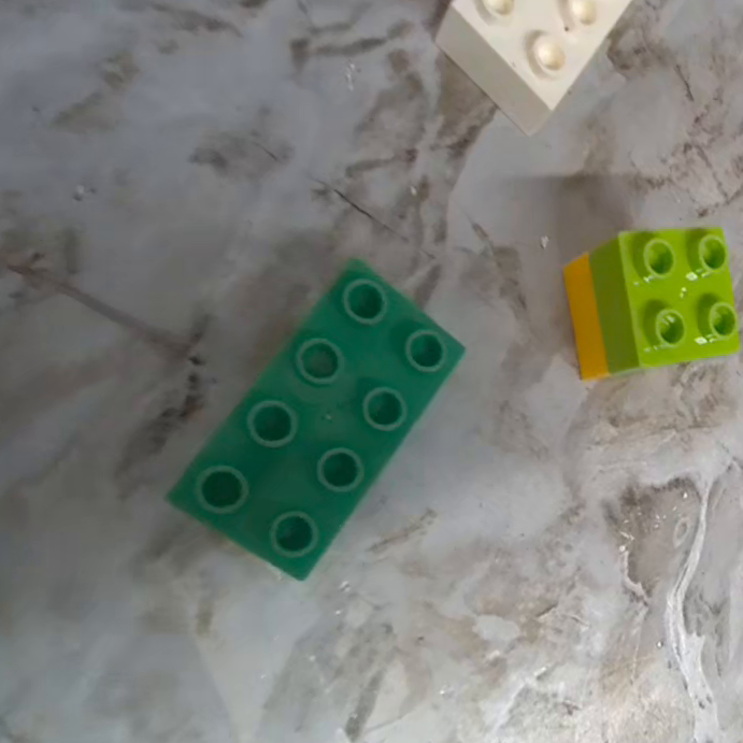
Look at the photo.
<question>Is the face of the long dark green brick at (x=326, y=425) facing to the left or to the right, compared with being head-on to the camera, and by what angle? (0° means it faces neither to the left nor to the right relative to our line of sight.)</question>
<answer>right by 4°</answer>
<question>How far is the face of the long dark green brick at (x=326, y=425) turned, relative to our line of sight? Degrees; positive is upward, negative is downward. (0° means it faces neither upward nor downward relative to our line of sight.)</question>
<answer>4</answer>
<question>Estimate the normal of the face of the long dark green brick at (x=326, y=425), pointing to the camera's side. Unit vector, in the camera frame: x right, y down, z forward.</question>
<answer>[0.12, -0.14, -0.98]</answer>
